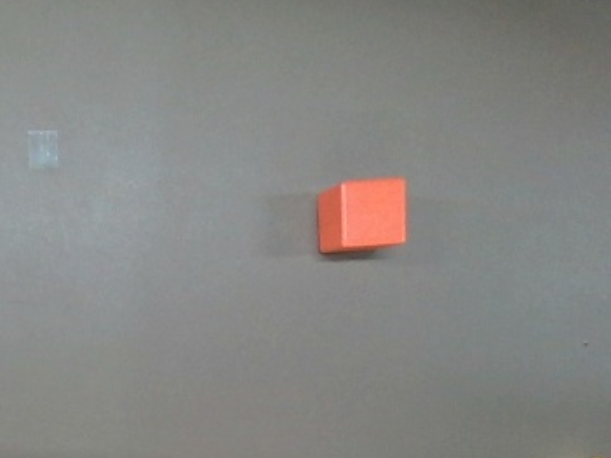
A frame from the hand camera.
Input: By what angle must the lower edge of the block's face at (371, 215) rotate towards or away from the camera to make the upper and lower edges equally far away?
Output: Turn it away from the camera by 6°
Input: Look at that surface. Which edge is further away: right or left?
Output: The right edge
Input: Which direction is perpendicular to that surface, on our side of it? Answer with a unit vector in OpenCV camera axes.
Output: (0.36, -0.08, -0.93)
